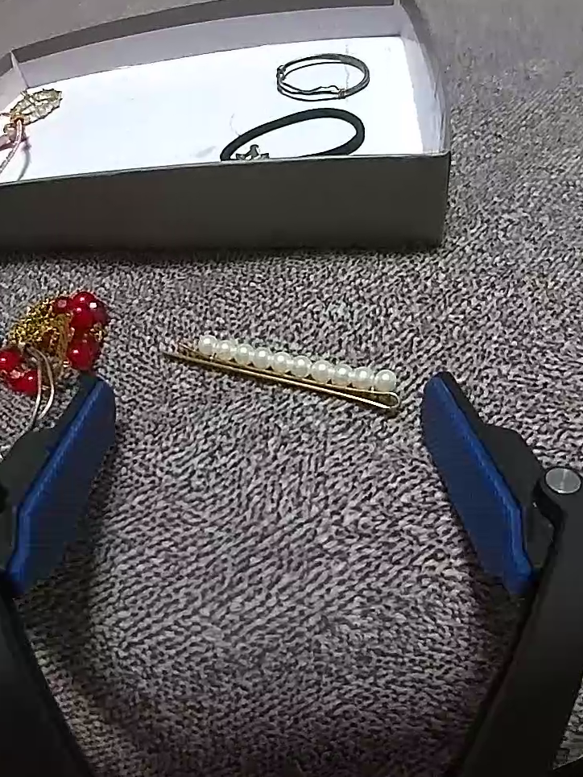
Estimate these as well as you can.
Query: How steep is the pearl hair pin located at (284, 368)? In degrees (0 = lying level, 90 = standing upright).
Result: 2°
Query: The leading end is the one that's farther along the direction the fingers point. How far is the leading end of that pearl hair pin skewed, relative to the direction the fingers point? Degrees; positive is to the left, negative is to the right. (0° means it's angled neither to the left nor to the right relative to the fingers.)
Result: 66
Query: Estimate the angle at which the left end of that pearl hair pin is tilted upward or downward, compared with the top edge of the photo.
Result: 12° up
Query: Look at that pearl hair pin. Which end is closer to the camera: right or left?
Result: Right
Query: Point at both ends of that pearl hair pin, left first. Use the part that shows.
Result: (167, 340) and (403, 392)
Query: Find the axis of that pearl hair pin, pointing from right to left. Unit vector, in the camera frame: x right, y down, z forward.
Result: [-0.93, -0.22, 0.28]
